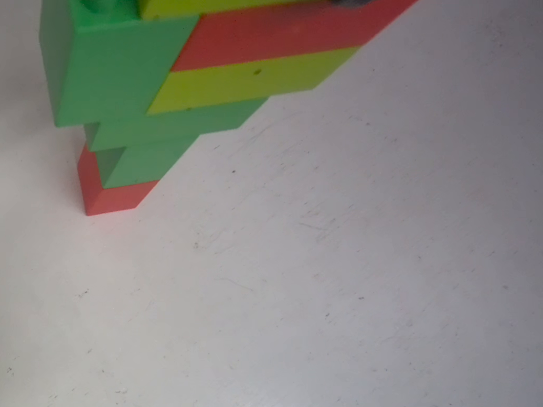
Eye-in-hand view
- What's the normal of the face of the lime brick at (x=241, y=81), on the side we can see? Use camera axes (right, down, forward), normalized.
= (0.20, 0.95, -0.25)
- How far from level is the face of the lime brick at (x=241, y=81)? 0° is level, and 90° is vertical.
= 87°
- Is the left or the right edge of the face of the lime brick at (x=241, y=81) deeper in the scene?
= right
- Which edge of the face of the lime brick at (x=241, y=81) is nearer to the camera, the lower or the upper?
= upper
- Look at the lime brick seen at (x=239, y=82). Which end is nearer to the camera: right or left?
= left
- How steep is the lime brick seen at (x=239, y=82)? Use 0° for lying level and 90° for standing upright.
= 10°
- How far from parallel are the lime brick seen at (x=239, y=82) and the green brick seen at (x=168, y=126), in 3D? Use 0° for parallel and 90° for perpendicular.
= 5°
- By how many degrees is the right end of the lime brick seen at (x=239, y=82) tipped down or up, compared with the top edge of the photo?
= 10° up
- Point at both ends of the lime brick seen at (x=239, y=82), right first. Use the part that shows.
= (x=355, y=62) and (x=148, y=98)
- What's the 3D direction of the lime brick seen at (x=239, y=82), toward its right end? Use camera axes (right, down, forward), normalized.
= (0.87, -0.06, 0.48)
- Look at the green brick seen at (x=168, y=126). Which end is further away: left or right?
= right
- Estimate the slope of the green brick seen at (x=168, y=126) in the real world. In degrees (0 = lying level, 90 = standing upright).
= 6°
